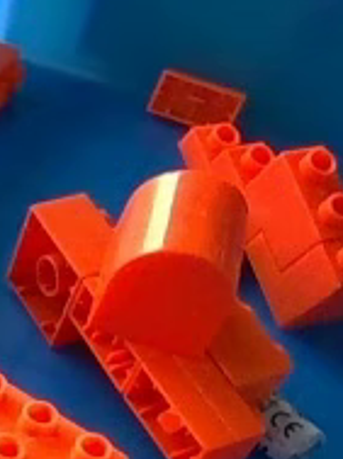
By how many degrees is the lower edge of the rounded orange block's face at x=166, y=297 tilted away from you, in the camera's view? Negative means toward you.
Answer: 41
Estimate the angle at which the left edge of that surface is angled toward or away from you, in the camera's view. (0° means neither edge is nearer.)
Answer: away by 6 degrees
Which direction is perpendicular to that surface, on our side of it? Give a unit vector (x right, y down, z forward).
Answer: x=-0.06, y=0.61, z=-0.79
